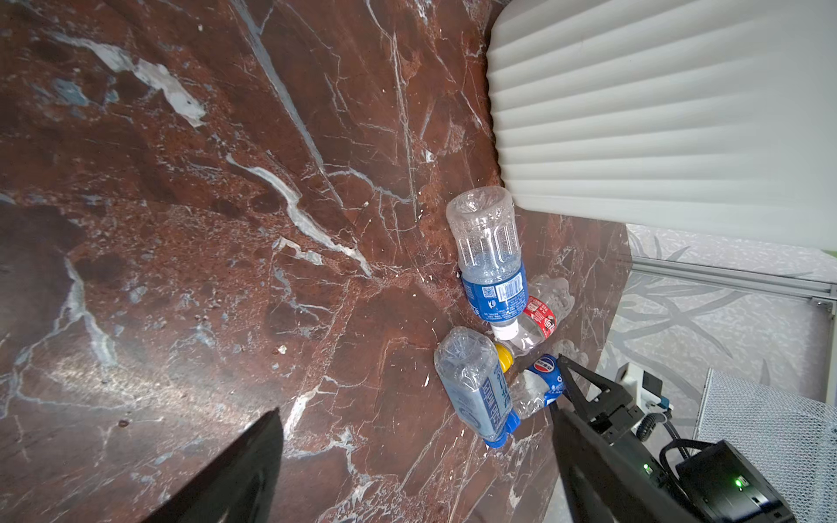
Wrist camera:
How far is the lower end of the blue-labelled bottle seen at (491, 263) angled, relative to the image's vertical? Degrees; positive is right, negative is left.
10
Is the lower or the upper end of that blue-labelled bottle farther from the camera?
lower
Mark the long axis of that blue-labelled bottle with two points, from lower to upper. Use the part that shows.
(505, 340) and (477, 188)
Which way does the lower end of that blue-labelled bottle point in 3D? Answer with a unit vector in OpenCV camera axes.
[0.27, 0.86, 0.43]
